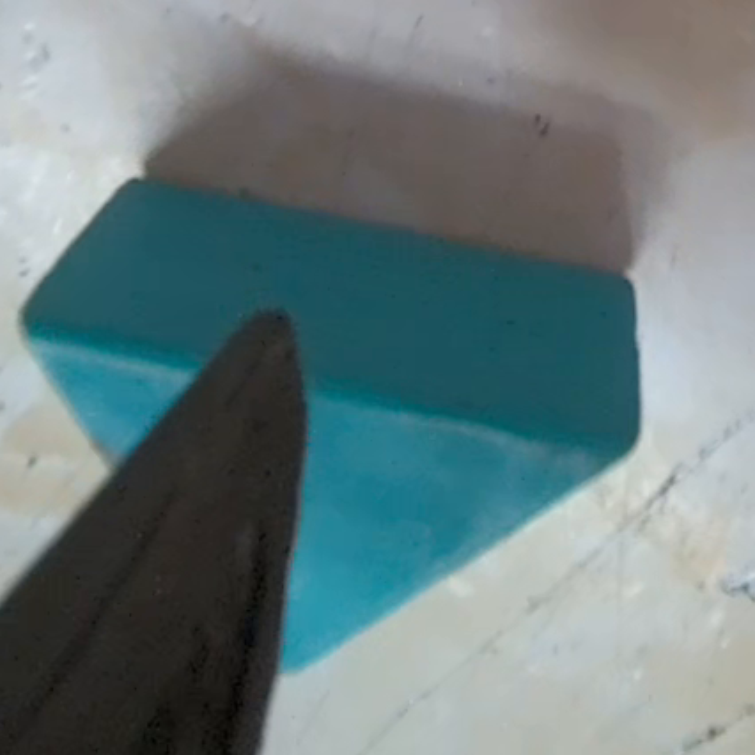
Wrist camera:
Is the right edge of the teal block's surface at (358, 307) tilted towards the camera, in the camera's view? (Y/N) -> N
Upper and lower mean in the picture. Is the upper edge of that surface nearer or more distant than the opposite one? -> more distant
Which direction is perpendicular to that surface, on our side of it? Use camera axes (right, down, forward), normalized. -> [0.14, -0.70, -0.70]
